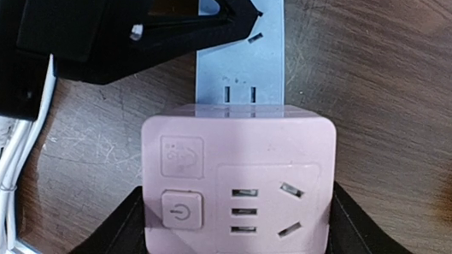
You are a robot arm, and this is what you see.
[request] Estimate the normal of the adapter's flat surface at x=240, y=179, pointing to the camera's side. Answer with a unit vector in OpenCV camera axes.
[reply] [-0.02, 0.12, -0.99]
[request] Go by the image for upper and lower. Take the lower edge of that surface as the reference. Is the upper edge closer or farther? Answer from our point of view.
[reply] Closer
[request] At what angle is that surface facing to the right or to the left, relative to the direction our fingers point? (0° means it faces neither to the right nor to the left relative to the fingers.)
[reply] 0 degrees
